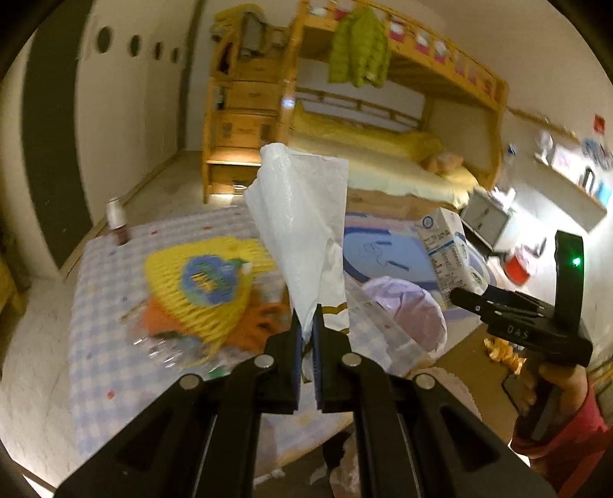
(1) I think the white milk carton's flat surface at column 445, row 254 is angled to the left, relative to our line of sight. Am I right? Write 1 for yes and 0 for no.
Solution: 1
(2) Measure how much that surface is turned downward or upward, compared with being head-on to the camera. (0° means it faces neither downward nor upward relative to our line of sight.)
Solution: 1 deg down
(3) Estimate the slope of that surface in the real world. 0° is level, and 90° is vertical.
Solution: 77 deg
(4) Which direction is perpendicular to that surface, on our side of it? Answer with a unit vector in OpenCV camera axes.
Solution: x=-0.79, y=0.00, z=-0.62
